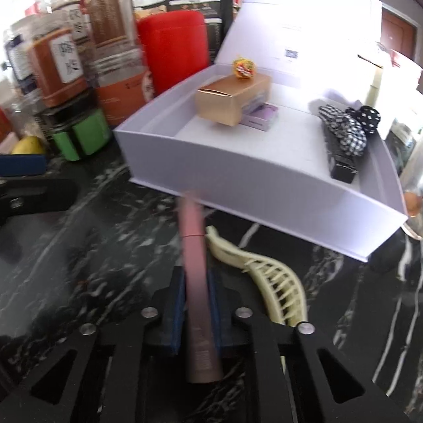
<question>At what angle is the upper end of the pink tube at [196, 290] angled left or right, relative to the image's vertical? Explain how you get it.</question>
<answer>Ends: upper [189, 195]; lower [203, 383]
Result: 4 degrees left</answer>
